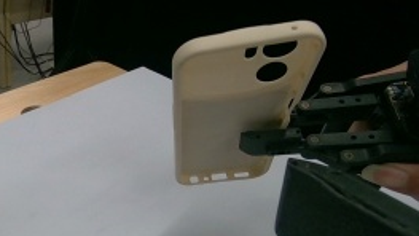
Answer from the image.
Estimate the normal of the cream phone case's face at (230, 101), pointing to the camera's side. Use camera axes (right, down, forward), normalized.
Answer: (0.21, 0.79, -0.58)
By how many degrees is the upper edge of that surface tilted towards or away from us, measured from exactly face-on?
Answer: Towards us by 52 deg.
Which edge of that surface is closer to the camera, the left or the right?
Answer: The left edge.
